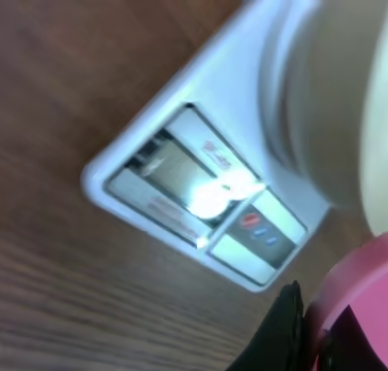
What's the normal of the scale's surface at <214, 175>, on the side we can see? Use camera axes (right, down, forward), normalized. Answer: [0.43, 0.37, -0.83]
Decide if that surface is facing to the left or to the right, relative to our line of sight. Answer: to the right
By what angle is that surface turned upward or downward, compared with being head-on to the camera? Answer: downward by 23 degrees
